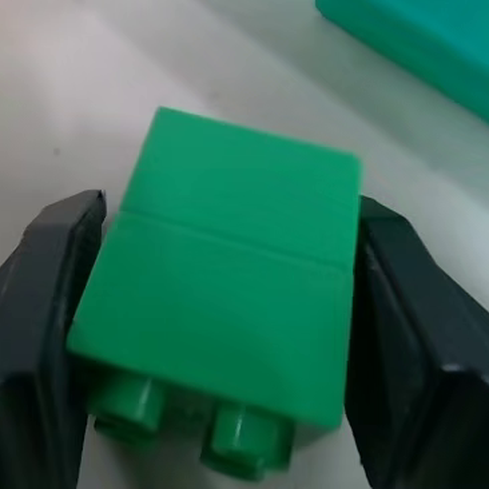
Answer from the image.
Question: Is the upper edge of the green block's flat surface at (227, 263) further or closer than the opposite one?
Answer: further

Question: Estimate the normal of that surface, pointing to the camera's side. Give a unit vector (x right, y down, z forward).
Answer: [0.13, -0.46, -0.88]

